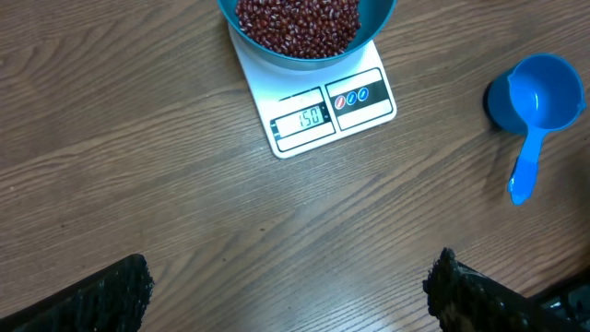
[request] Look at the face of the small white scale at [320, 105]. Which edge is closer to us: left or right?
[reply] left
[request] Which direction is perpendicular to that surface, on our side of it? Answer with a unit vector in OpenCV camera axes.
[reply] (0.10, 0.01, -1.00)
